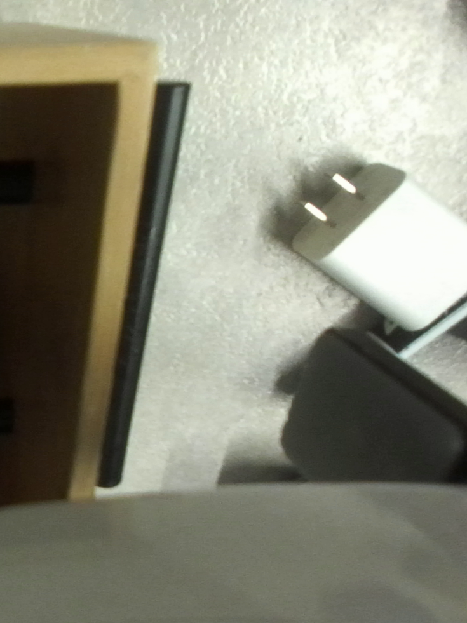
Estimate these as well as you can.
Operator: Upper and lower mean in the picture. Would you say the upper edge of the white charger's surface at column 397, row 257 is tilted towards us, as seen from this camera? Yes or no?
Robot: Yes
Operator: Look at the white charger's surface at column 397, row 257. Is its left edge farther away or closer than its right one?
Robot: Closer
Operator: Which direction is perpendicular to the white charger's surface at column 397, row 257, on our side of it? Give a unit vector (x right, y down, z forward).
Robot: (0.37, 0.40, -0.84)
